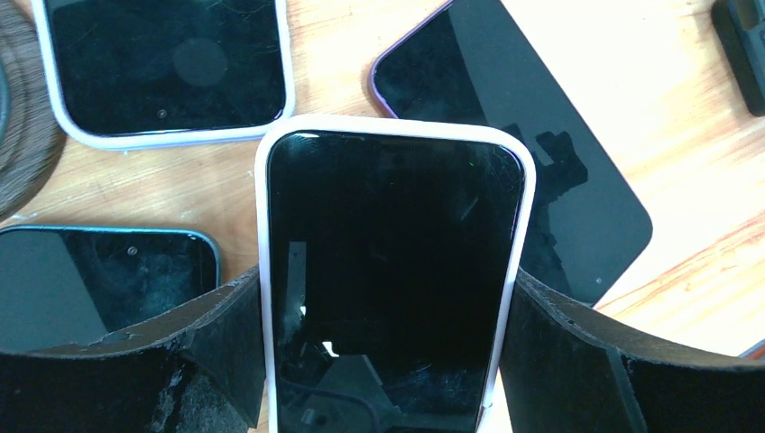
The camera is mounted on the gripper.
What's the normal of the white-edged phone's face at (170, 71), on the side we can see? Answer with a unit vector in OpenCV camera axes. x=0.26, y=0.03, z=-0.96
